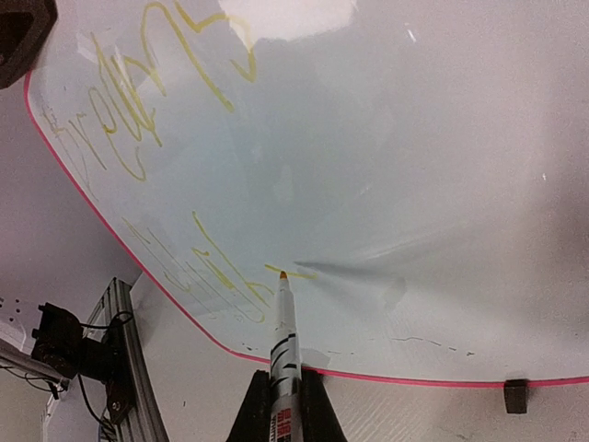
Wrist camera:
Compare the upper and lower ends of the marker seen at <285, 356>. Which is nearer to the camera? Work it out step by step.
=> Ends: upper <284, 272>; lower <285, 441>
Axis, lower to upper (right, down, forward): x=-0.03, y=-0.41, z=0.91
Result: lower
